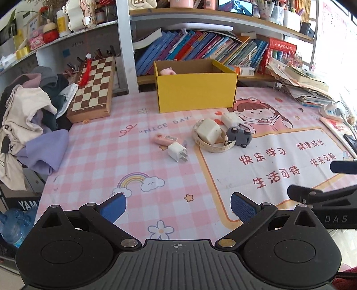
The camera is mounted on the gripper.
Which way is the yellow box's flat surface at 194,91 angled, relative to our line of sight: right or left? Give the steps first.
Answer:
Normal (right, down, forward): (0.16, 0.67, -0.72)
Result: Right.
